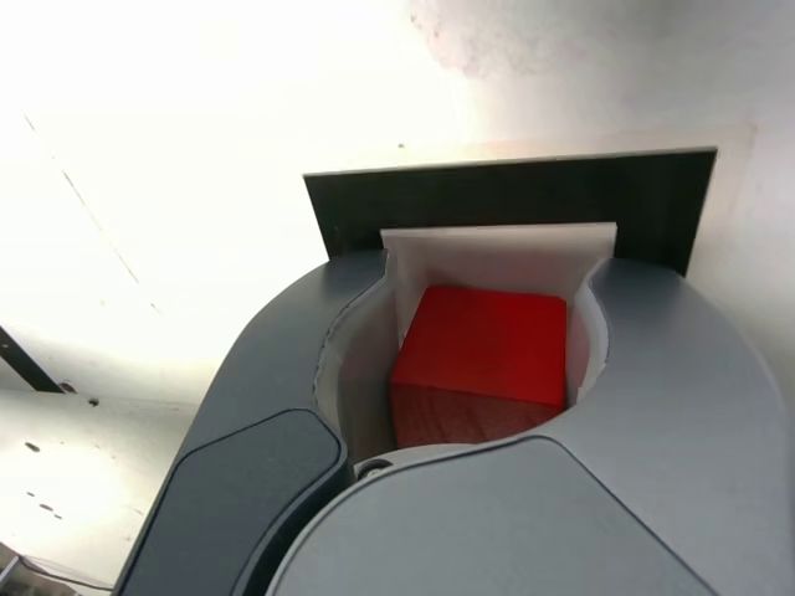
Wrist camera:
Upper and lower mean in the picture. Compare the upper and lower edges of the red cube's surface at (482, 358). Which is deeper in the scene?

Upper.

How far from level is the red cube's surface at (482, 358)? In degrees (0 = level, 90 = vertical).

90°.

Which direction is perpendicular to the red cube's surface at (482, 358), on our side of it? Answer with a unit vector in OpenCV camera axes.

[-0.13, -0.76, -0.63]

